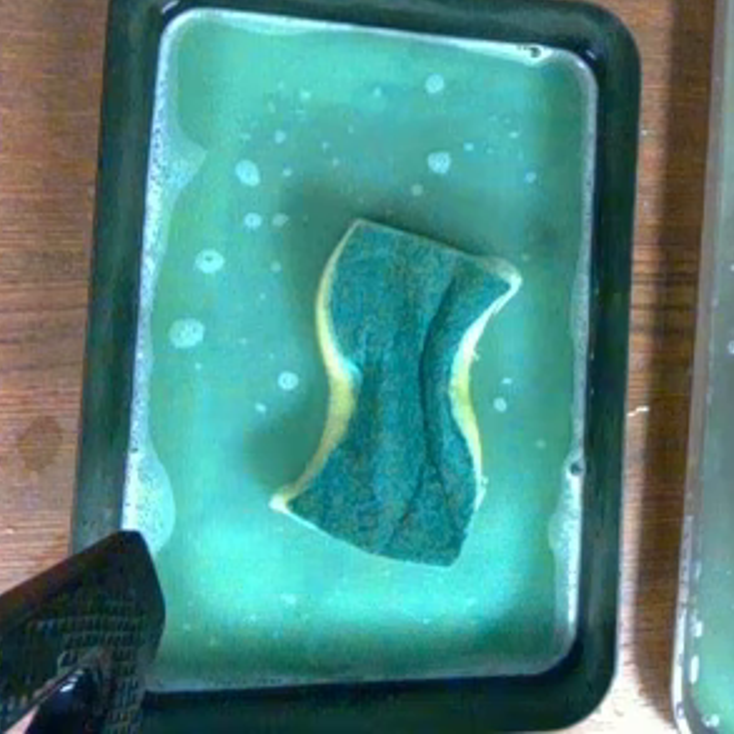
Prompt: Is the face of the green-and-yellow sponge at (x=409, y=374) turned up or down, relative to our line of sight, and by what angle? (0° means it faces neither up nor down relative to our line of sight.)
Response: 2 deg down

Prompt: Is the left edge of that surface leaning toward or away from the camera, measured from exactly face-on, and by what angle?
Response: 5 deg toward

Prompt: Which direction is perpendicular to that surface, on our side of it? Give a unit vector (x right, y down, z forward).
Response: [0.04, 0.03, -1.00]

